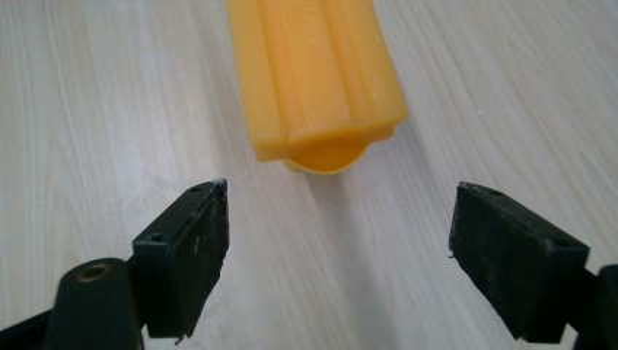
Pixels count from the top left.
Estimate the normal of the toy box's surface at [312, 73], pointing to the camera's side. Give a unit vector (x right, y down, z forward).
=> x=0.05, y=-0.26, z=-0.96
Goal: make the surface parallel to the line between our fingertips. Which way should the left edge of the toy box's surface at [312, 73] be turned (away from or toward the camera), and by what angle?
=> Turn it away from the camera by 2°.
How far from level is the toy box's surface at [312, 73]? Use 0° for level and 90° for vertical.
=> 2°.
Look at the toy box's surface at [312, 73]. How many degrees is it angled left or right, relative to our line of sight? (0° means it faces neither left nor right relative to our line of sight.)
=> Right by 4°.
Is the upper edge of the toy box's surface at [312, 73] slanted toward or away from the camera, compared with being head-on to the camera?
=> Away from the camera.
